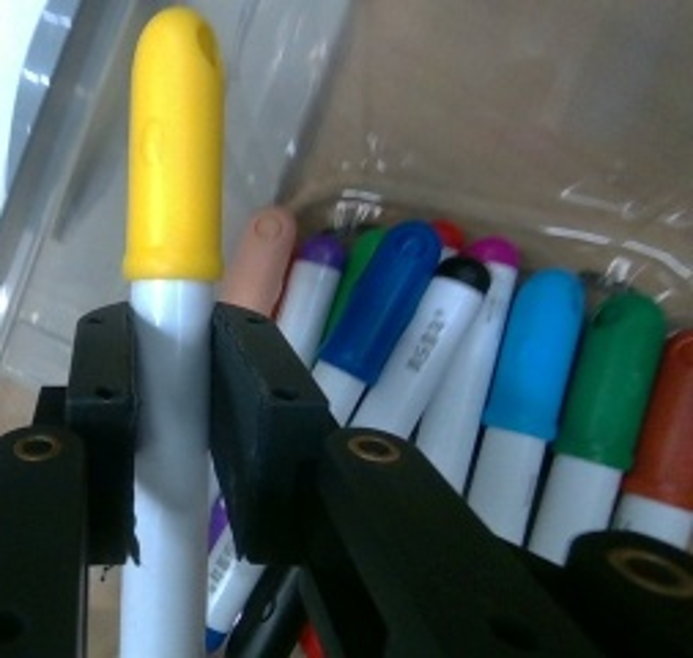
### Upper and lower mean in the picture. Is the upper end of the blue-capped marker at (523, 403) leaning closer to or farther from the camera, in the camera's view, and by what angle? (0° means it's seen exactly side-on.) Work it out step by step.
Ends: upper (556, 269); lower (489, 534)
Axis, lower to upper (right, down, forward): [0.23, -0.97, 0.10]
Result: Farther from the camera by 3°

